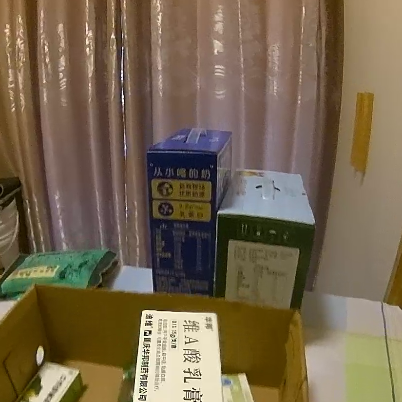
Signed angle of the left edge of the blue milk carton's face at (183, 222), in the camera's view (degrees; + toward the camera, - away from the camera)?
-12
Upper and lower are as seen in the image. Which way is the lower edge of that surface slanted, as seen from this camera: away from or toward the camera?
Away.
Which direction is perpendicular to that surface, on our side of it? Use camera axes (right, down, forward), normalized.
x=-0.16, y=0.30, z=-0.94
